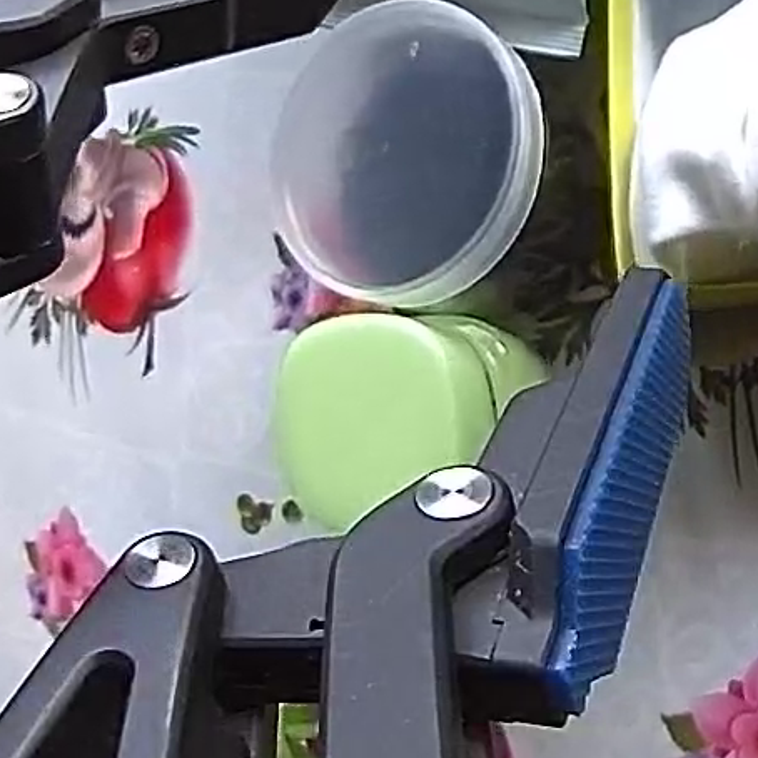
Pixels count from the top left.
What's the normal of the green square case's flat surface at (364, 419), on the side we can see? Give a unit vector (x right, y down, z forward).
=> [-0.54, -0.10, -0.84]
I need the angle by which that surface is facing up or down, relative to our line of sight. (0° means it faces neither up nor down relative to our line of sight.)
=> 5 degrees up
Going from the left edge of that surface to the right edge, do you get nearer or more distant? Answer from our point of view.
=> Nearer
